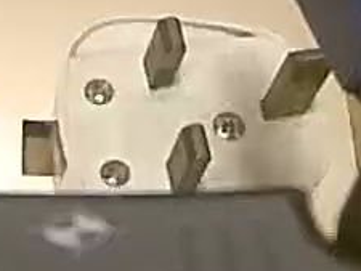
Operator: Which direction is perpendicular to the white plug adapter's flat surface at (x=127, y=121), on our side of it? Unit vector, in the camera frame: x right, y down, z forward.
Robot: [0.04, -0.32, -0.95]
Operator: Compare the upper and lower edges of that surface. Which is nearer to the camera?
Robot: Lower.
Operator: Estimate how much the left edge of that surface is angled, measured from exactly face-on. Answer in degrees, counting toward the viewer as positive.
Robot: 0
